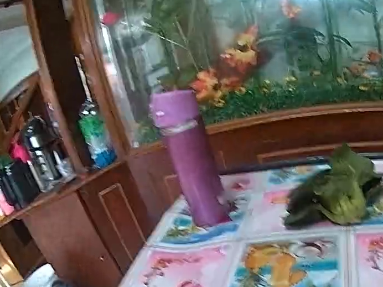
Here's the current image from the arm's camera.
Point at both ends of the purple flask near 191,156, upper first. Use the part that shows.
170,87 and 214,226
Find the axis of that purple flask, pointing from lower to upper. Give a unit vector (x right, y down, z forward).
(-0.31, -0.93, -0.21)
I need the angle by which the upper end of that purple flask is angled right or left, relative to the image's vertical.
18 degrees left
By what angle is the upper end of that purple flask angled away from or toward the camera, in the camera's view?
15 degrees toward
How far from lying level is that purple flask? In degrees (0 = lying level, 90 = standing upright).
88 degrees
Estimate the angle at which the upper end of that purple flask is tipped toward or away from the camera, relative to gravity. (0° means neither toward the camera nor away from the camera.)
2 degrees toward
